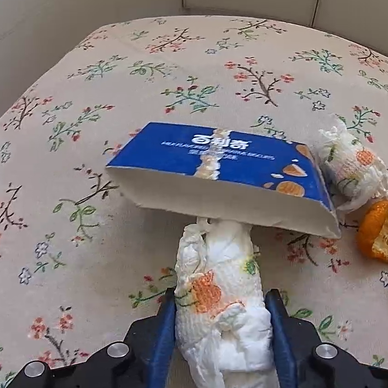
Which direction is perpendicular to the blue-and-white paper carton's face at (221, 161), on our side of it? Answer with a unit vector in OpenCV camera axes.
x=0.03, y=-0.81, z=-0.59
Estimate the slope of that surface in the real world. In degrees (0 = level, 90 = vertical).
22°
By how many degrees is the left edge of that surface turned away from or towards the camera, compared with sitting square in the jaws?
towards by 5°
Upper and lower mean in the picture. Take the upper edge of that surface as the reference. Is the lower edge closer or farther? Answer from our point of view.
closer
